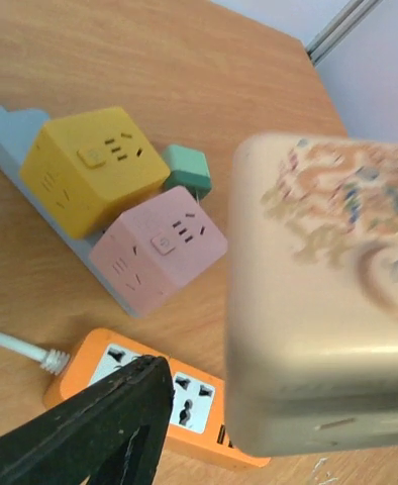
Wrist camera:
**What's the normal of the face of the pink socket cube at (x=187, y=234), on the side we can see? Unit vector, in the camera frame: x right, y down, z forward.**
[0.47, -0.44, -0.76]

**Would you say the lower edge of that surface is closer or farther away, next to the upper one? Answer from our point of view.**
closer

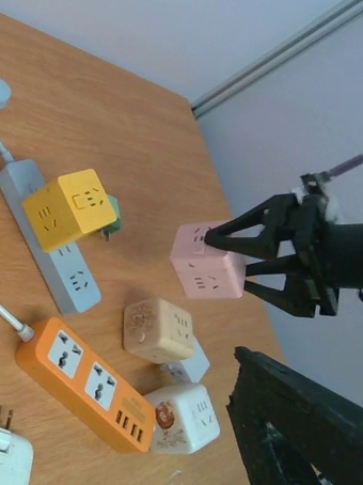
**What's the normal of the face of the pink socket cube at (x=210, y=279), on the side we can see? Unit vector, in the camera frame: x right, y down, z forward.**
[-0.21, 0.68, -0.70]

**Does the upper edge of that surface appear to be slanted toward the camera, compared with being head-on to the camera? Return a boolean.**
true

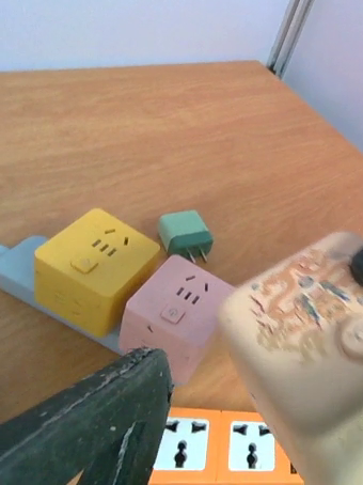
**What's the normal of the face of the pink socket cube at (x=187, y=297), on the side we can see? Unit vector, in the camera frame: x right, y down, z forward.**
[0.18, -0.64, -0.75]

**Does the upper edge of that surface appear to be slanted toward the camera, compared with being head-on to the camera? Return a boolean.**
false

